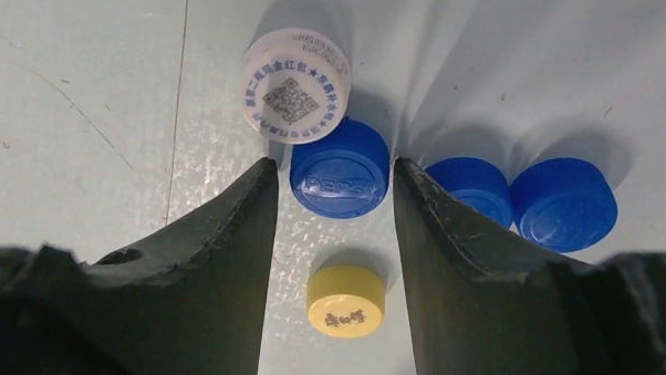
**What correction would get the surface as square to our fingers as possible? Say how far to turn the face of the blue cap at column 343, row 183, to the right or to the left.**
Turn it 1 deg to the right

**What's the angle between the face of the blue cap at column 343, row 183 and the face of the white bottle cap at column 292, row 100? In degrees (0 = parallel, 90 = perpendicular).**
6 deg

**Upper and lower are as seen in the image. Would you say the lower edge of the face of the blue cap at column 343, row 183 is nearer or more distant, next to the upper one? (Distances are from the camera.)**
More distant

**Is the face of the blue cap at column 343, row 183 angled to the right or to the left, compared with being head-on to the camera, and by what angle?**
1 deg to the left

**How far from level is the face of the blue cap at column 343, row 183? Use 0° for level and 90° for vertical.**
6 deg

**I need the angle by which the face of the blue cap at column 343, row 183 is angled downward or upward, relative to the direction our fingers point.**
23 deg upward

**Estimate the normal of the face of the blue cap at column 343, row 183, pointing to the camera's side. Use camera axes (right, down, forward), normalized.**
x=-0.03, y=0.60, z=-0.80

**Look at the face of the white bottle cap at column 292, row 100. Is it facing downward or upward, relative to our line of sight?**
Downward

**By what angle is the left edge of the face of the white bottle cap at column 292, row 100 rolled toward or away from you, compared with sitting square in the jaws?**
3 deg away from me

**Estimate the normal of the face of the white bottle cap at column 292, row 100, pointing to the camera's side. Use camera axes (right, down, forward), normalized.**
x=-0.07, y=0.68, z=-0.73

